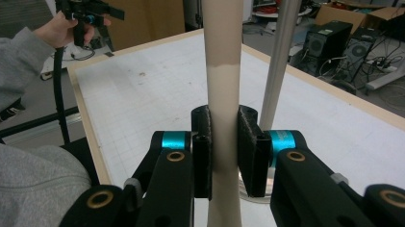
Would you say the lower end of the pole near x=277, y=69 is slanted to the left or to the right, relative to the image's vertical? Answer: Left.
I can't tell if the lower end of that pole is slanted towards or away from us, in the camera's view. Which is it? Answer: Away.
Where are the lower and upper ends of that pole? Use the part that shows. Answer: x=264, y=129 and x=292, y=0
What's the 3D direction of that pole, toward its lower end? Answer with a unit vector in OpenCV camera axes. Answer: (0.03, 0.77, 0.63)
